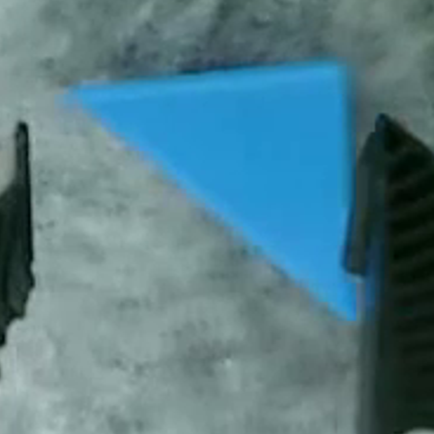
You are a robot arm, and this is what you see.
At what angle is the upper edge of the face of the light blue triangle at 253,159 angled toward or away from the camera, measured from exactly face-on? 19 degrees toward the camera
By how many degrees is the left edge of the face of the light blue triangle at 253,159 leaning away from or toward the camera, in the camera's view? 10 degrees toward the camera
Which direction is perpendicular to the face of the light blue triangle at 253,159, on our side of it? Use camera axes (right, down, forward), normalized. [0.12, 0.36, -0.92]
